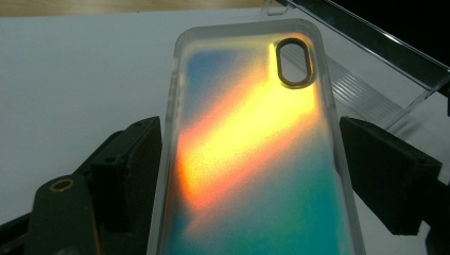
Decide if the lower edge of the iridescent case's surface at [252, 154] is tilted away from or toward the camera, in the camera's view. toward
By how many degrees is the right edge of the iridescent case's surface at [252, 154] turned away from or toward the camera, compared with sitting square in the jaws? 7 deg toward
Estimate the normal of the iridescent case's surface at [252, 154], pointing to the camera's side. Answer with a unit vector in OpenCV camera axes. (-0.13, -0.34, -0.93)
